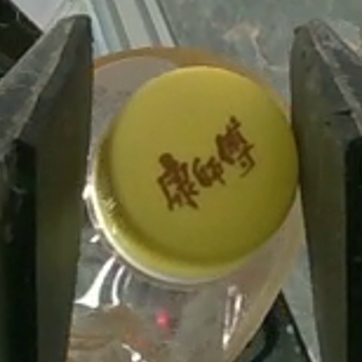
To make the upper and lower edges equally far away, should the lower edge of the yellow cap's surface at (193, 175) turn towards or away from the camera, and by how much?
turn it away from the camera by 7 deg
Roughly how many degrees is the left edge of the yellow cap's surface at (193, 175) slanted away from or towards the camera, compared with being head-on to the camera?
towards by 3 deg
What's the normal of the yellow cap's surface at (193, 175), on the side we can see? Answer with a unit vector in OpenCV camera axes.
x=0.04, y=-0.12, z=-0.99
